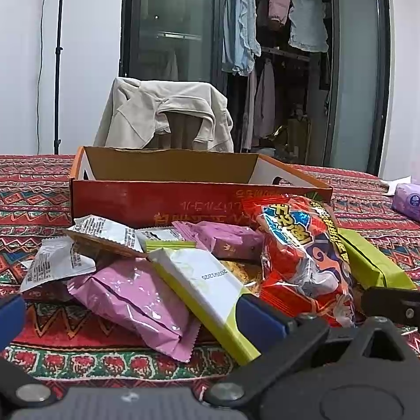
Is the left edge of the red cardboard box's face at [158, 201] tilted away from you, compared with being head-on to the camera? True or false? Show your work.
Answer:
Normal (right, down, forward): [0.30, 0.35, -0.88]
Result: False
